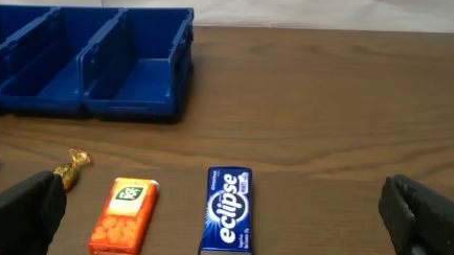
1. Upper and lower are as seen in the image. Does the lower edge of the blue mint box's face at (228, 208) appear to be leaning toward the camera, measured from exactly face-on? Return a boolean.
true
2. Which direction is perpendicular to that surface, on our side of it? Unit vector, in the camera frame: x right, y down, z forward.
[0.00, -0.76, -0.65]
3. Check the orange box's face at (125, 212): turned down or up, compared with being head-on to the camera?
up
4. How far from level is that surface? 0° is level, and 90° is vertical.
1°
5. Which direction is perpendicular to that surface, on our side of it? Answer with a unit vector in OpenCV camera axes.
[0.01, -0.76, -0.65]
